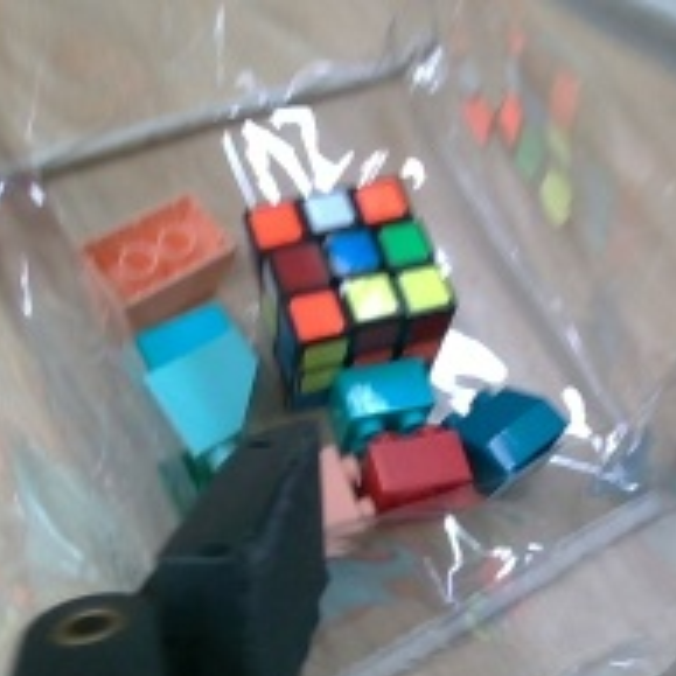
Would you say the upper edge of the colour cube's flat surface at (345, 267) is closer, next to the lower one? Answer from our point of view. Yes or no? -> No
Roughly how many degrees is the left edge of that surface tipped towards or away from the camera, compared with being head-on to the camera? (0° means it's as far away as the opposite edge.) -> 5 degrees towards the camera
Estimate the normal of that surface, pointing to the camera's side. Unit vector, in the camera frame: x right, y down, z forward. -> [0.05, -0.49, -0.87]
